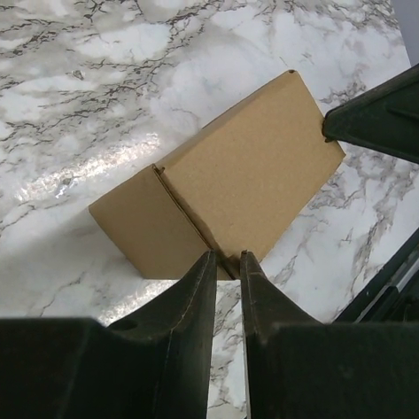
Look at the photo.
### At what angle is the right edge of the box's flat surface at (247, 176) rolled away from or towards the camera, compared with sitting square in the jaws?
37 degrees away

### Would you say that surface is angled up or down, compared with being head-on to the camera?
up

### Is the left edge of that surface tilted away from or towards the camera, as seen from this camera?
towards

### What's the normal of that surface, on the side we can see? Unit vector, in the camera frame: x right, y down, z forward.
[0.52, -0.14, -0.84]

